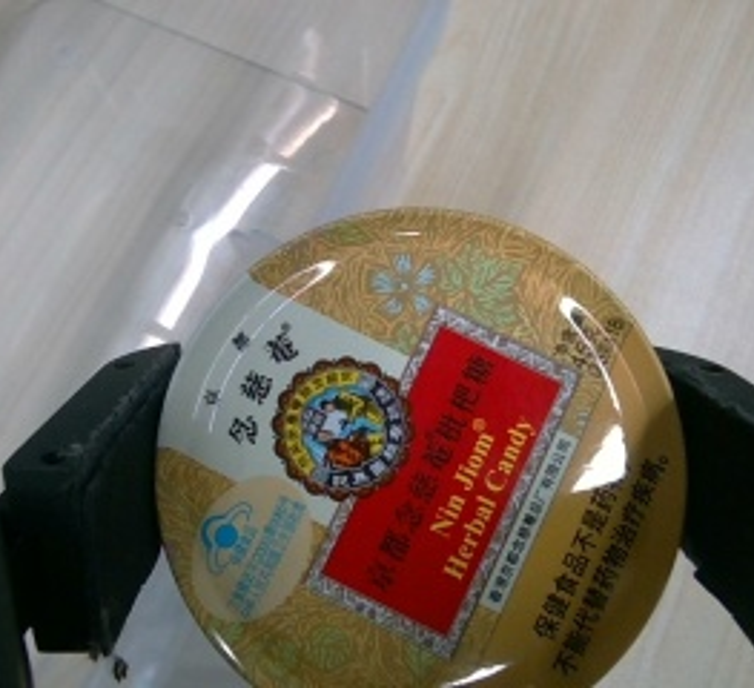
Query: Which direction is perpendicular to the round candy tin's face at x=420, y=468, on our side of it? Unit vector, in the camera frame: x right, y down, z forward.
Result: [0.01, -0.05, -1.00]
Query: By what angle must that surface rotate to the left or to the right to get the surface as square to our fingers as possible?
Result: turn it right by 2°
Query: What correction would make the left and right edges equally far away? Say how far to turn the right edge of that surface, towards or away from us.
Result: turn it towards us by 5°
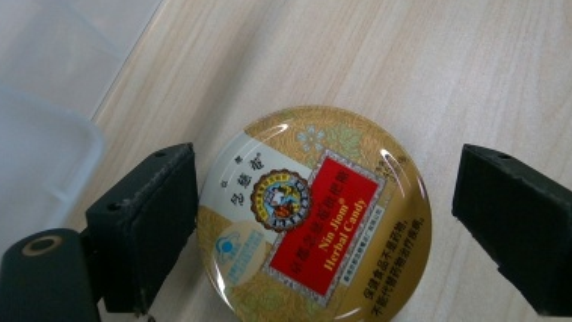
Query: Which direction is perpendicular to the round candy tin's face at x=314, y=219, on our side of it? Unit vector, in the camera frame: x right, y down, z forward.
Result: [0.00, -0.12, -0.99]
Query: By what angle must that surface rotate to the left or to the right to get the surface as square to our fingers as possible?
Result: turn it left by 2°
